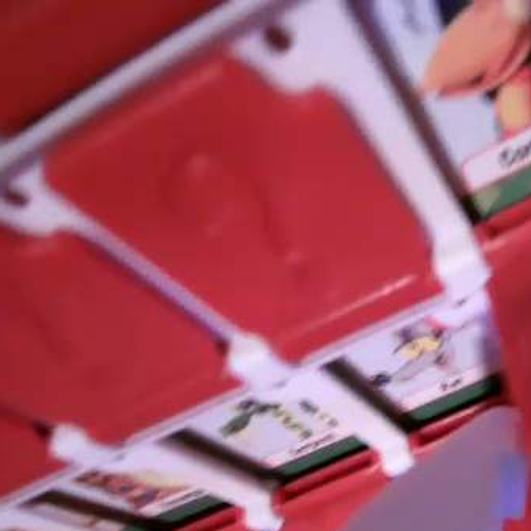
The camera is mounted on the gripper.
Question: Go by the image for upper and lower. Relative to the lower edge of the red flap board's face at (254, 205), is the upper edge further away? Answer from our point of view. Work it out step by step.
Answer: Normal (right, down, forward): [-0.03, 0.64, -0.77]
Result: no

